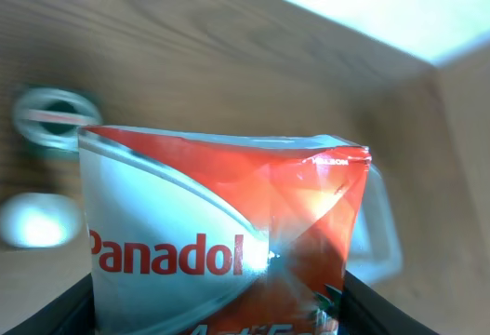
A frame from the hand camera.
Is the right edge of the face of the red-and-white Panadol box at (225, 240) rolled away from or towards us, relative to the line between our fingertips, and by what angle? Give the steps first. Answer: Normal (right, down, forward): (0.23, 0.06, -0.97)
Line between the fingertips: (0.99, 0.01, 0.12)
Result: Away from us by 7°
